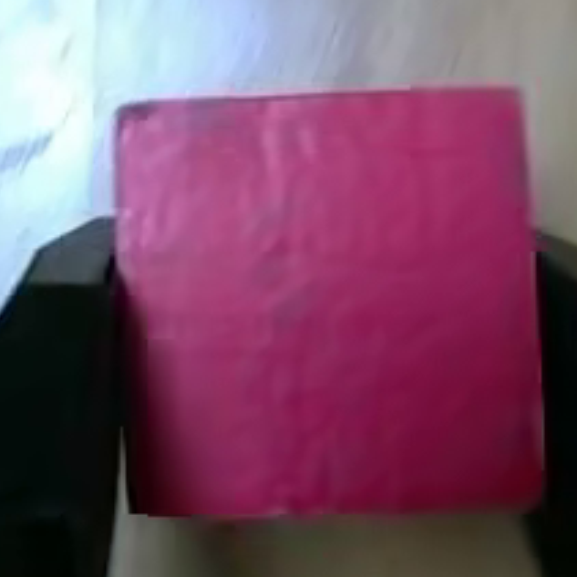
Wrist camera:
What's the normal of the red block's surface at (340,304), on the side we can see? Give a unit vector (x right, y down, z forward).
(0.02, -0.01, -1.00)

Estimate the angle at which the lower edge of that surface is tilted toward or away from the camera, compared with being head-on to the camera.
0 degrees

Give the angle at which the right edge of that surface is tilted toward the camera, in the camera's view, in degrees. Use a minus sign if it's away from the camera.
-4

